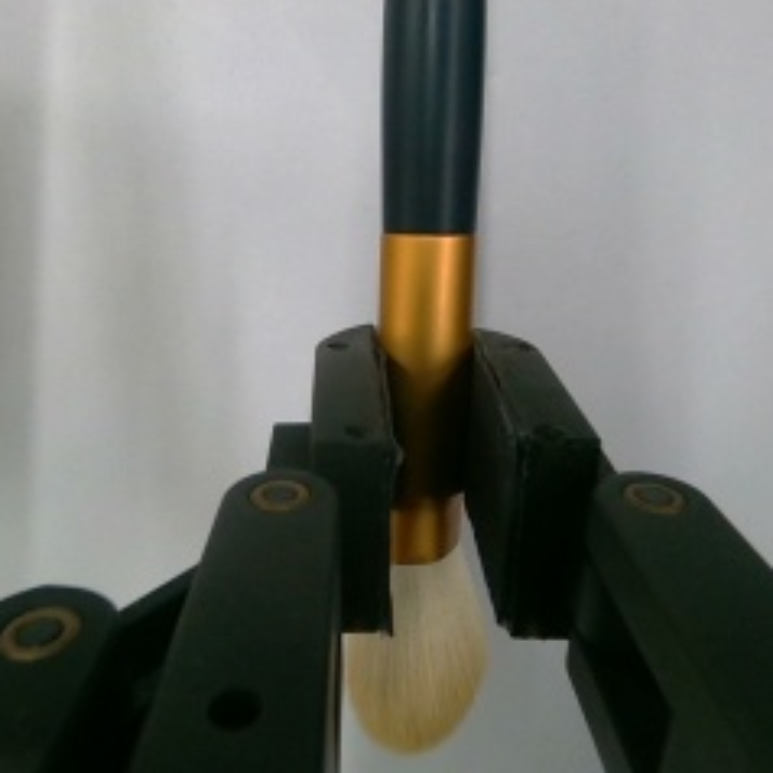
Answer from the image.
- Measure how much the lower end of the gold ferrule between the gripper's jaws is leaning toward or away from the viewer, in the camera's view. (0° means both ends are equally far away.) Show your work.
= Ends: lower (431, 564); upper (430, 234)
Axis, upper to lower (right, down, forward): x=0.03, y=0.92, z=0.39
Result: away from the viewer by 26°
